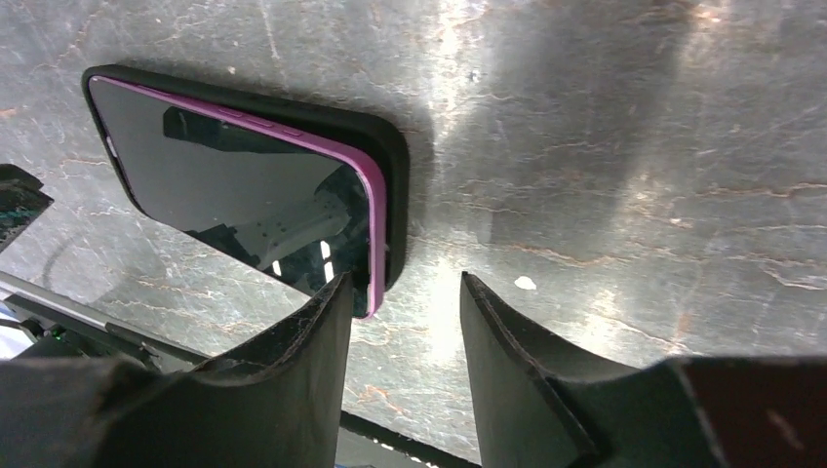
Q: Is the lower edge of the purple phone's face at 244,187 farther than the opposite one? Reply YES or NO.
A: YES
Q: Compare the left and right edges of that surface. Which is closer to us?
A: Right
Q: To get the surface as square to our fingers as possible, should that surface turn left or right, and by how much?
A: Turn it right by 29°
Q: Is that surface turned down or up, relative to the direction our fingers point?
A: Up
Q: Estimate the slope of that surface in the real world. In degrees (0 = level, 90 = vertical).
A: 6°
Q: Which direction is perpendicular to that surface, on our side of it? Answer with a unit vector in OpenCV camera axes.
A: (-0.47, 0.55, -0.69)
